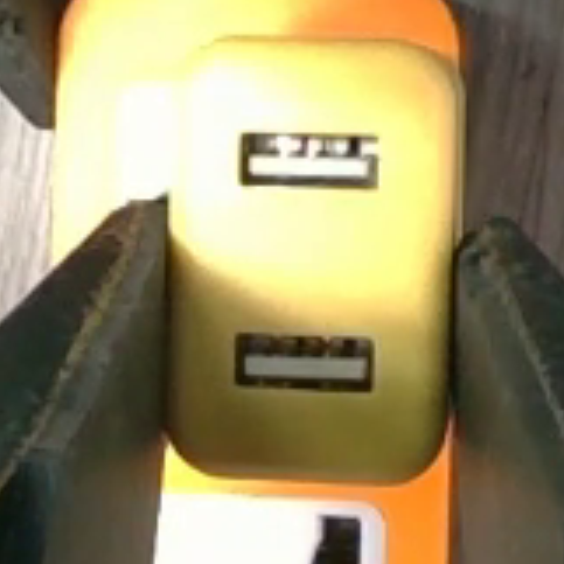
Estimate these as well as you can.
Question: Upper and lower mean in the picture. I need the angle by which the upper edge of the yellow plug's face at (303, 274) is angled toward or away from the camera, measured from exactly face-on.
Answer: 6 degrees toward.

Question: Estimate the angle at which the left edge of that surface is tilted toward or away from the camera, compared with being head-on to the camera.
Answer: 4 degrees away.

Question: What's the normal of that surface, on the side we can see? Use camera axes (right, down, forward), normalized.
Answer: [-0.09, 0.11, -0.99]

